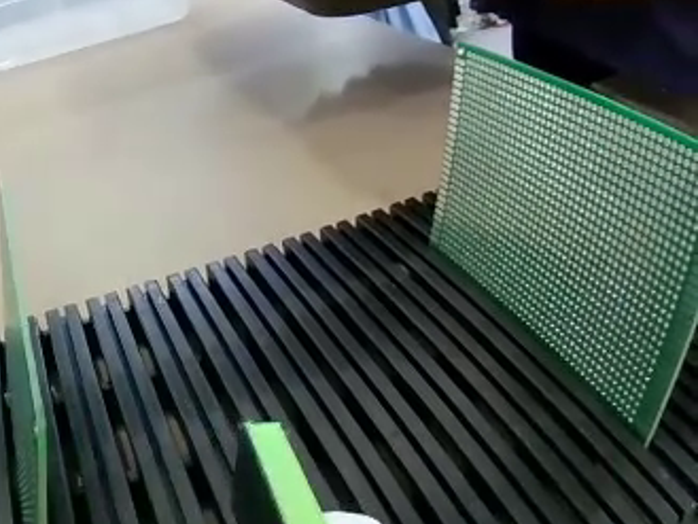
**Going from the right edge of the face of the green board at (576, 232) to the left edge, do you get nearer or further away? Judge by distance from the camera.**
further away

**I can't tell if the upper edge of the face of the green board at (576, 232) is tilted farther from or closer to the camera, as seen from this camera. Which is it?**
closer to the camera

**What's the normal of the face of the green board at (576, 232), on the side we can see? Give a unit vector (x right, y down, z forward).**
(-0.88, 0.13, -0.45)

